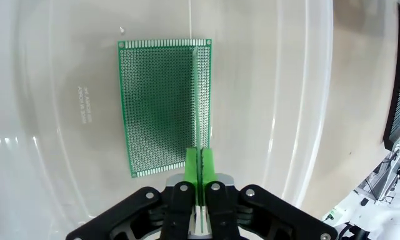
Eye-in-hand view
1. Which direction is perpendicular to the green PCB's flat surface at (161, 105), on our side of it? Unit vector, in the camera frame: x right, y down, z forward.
(0.44, 0.33, -0.84)
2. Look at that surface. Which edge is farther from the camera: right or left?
Right.
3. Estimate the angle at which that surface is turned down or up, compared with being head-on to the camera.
Down by 17 degrees.
